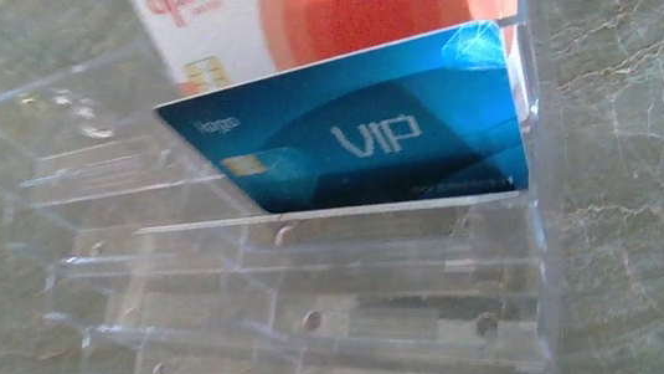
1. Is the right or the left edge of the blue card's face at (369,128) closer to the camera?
The right edge.
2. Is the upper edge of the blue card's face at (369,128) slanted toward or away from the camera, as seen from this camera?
Toward the camera.
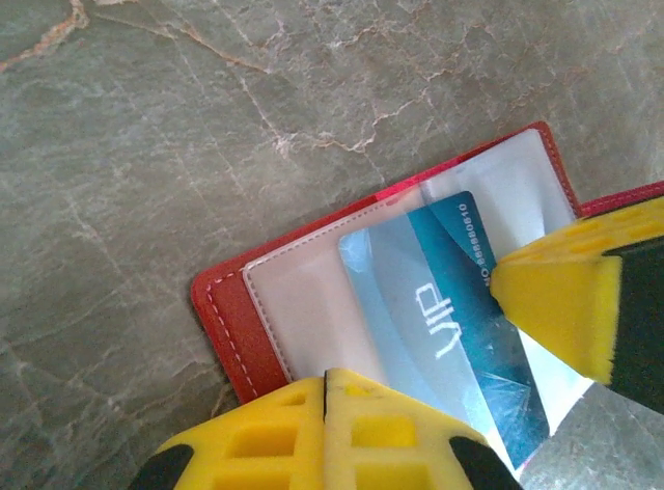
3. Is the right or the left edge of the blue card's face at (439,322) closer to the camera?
The left edge.
